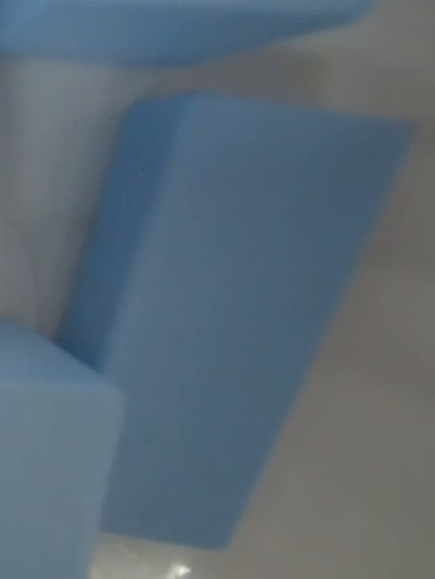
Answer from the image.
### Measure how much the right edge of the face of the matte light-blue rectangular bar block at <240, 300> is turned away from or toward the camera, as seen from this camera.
36° away

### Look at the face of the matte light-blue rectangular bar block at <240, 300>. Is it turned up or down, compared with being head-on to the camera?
down

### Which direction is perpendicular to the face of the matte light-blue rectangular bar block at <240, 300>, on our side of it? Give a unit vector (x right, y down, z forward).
(0.56, 0.22, -0.80)

